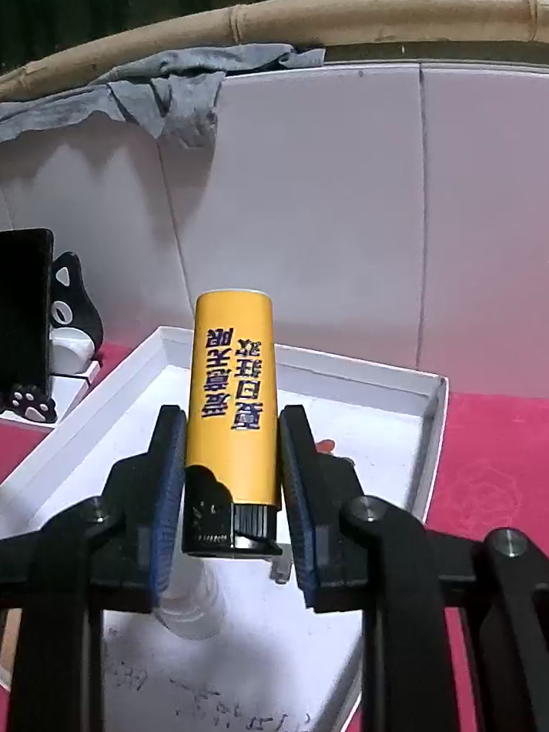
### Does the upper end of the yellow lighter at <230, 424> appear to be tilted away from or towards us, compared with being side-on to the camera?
Away.

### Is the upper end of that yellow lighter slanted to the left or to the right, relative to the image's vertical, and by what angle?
1 degree left.

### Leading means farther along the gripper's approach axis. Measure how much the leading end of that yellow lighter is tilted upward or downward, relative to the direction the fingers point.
36 degrees up.

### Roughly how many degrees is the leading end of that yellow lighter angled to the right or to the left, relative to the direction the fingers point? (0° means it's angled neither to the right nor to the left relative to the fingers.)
2 degrees left.

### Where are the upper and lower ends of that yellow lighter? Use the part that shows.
<227, 290> and <234, 557>

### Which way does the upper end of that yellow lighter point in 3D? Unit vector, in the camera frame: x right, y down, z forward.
[-0.08, -0.86, 0.50]

